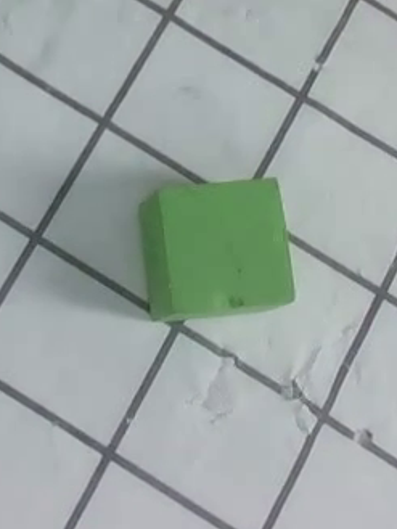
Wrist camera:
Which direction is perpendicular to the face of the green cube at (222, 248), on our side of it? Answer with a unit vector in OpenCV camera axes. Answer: (0.18, -0.13, -0.97)
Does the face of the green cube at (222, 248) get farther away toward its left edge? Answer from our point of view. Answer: No
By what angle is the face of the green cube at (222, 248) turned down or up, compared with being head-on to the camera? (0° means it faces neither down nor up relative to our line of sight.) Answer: Up by 8°
